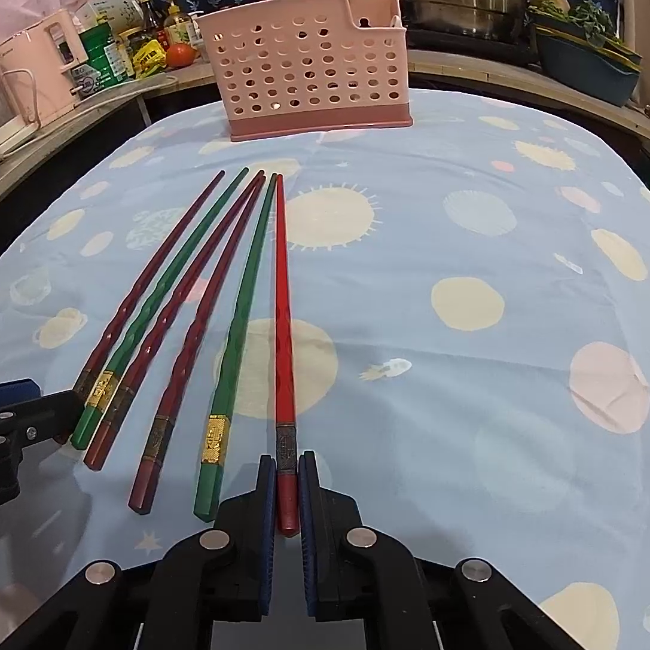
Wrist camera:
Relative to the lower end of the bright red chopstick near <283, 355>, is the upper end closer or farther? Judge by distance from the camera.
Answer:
Farther
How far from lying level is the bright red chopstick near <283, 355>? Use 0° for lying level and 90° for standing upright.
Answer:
1°
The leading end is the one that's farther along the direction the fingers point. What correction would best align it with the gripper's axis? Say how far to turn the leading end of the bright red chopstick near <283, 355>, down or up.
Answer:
Turn it down by 41°
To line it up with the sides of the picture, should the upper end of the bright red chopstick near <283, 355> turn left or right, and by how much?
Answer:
Turn it right by 1°
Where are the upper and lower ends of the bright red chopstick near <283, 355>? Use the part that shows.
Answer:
<279, 175> and <288, 536>
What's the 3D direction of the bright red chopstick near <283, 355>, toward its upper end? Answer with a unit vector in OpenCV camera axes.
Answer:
x=-0.09, y=-0.74, z=0.66
